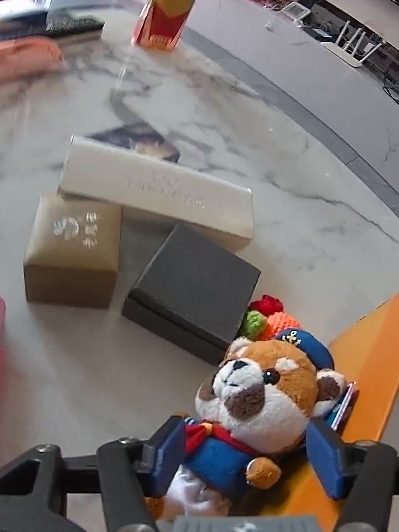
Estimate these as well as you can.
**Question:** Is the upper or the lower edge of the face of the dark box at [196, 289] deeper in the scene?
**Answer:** upper

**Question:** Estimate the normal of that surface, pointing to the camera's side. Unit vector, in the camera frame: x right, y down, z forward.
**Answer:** (0.35, -0.56, -0.75)

